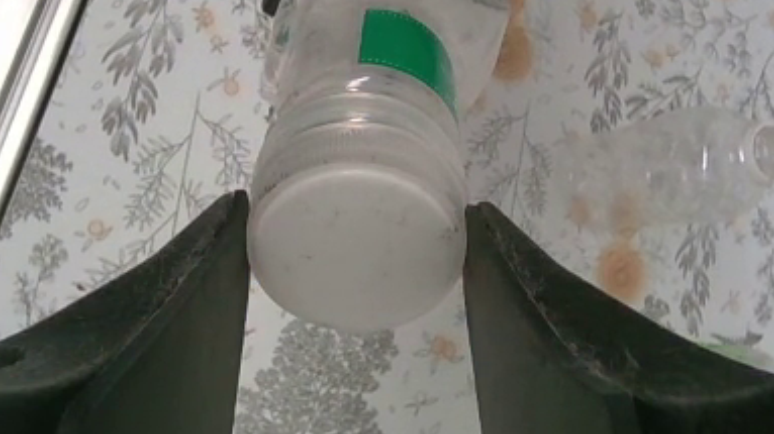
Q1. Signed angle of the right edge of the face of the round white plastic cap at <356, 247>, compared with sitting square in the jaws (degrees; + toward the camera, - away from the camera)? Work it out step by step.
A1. Normal (right, down, forward): x=0.03, y=0.56, z=-0.83
Line between the fingertips: x=1.00, y=0.00, z=0.02
Result: -1

